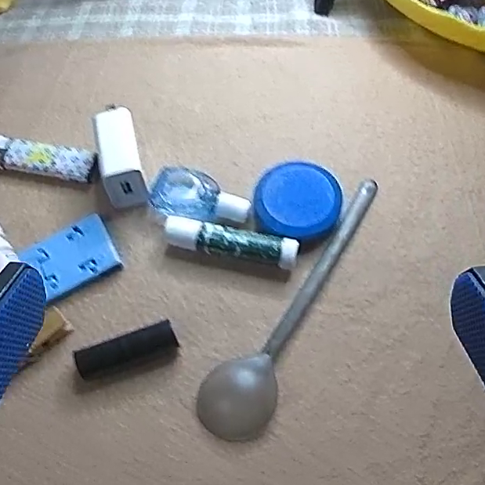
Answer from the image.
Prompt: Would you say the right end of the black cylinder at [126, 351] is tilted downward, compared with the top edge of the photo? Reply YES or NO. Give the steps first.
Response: Ends: right [174, 334]; left [76, 368]
Result: NO

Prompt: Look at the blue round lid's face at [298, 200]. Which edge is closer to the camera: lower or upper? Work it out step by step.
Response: Normal (right, down, forward): x=-0.03, y=-0.45, z=-0.89
Result: The lower edge

